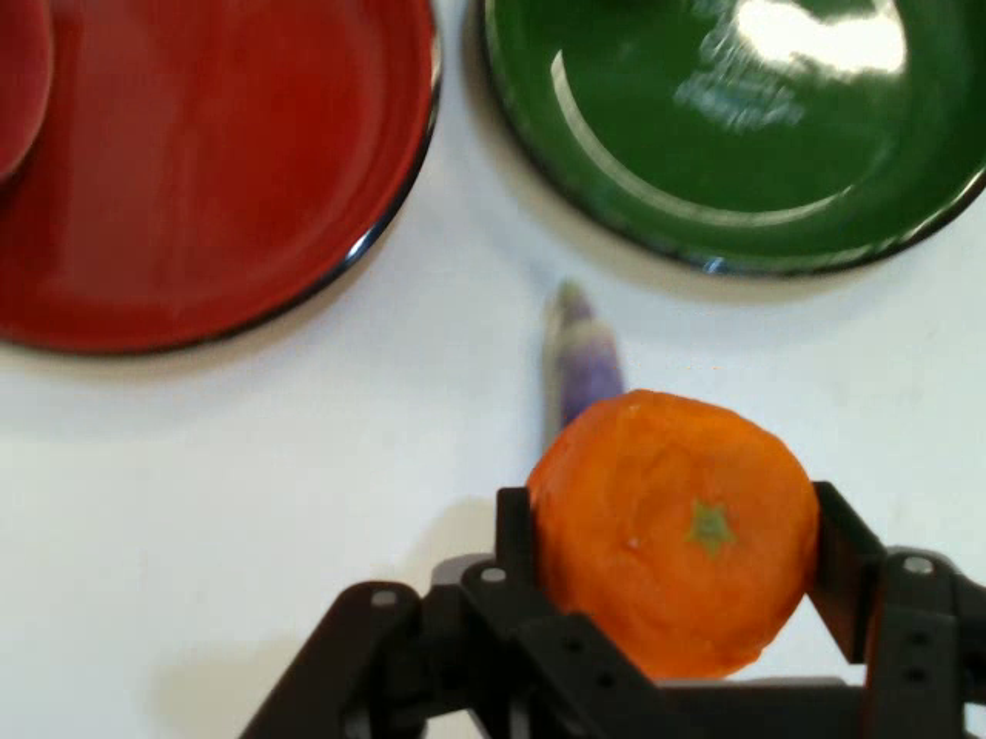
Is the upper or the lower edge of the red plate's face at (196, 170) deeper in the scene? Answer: Upper
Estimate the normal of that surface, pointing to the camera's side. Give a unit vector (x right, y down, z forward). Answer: x=0.03, y=-0.24, z=-0.97
